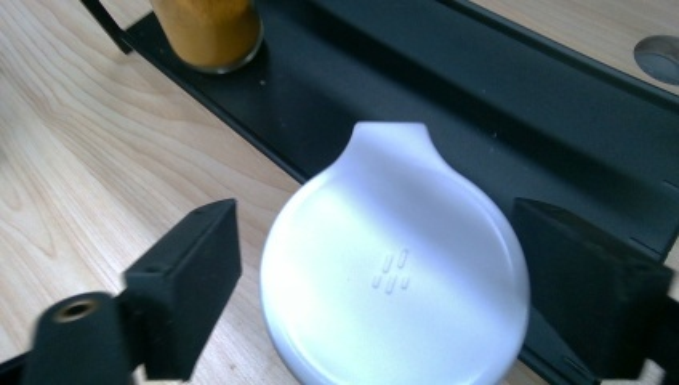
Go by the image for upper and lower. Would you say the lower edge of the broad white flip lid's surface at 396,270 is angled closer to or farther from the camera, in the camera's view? closer to the camera
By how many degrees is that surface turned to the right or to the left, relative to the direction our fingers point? to the left by 5 deg
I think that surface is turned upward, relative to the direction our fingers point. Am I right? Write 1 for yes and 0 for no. 1
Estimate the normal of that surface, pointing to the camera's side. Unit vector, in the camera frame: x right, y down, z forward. x=-0.06, y=-0.43, z=-0.90
